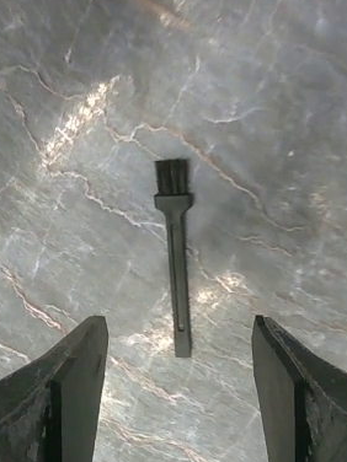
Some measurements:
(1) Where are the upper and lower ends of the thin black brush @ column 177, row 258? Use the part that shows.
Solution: column 171, row 159 and column 183, row 357
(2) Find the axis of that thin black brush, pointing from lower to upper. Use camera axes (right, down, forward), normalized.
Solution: x=-0.06, y=-0.95, z=-0.31
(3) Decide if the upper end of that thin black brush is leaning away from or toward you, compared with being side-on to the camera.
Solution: Toward
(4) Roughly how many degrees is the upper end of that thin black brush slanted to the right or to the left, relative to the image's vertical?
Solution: 3° left
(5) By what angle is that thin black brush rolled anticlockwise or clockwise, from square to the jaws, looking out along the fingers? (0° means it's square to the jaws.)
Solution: 3° anticlockwise
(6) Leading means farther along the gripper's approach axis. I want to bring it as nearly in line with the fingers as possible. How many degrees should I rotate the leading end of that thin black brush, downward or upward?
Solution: Turn it 62° down
